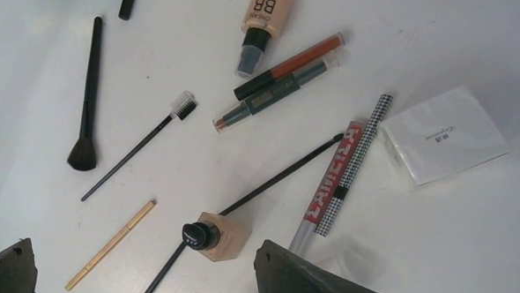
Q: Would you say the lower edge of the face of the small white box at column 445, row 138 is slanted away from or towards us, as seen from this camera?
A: towards us
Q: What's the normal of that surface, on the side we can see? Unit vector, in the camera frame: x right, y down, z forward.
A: [-0.20, -0.25, -0.95]
